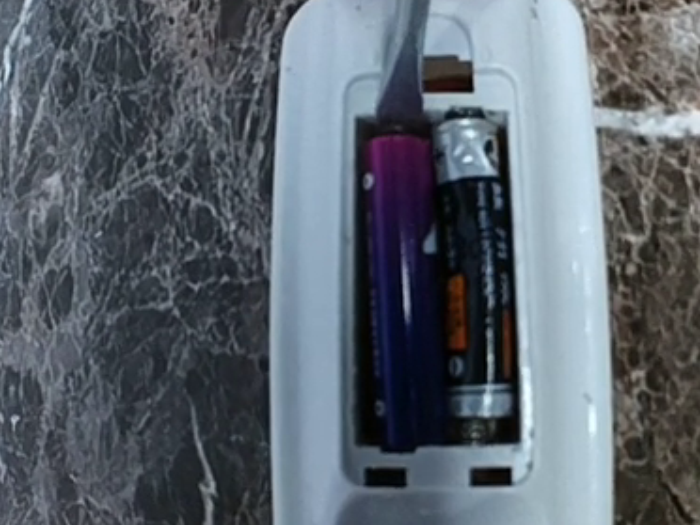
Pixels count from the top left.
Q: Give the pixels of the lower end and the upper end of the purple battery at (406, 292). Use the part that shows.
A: (415, 450) and (398, 134)
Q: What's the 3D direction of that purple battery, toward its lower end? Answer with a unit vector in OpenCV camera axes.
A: (0.04, 0.98, -0.17)
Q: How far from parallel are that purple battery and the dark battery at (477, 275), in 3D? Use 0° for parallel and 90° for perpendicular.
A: 1 degree
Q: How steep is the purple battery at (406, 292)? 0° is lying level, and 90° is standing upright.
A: 10 degrees
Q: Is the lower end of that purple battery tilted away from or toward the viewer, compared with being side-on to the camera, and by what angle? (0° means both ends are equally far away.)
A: Toward the viewer by 7 degrees
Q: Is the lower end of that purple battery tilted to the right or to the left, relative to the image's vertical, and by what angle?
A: To the right by 3 degrees
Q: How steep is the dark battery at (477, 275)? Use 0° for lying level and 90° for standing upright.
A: 10 degrees
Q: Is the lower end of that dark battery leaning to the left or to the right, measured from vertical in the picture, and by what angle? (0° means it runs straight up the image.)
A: To the right by 3 degrees
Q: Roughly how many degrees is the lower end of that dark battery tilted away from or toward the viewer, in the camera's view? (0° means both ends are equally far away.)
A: Toward the viewer by 8 degrees
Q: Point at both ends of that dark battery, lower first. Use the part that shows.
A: (484, 442) and (469, 109)
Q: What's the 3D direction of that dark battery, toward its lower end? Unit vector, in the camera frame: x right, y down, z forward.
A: (0.02, 0.99, -0.16)
